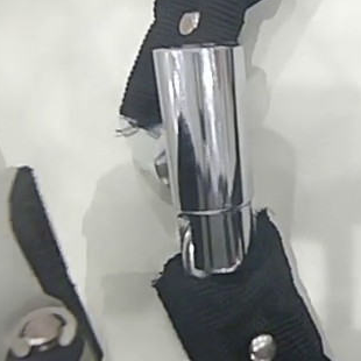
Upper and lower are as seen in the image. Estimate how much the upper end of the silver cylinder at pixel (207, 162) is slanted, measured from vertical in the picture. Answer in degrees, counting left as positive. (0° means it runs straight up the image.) 4
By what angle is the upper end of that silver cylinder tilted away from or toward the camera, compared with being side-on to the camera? Toward the camera by 12 deg
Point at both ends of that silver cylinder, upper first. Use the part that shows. (200, 45) and (215, 275)
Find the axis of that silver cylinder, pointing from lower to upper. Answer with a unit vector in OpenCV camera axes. (-0.07, -0.97, -0.22)
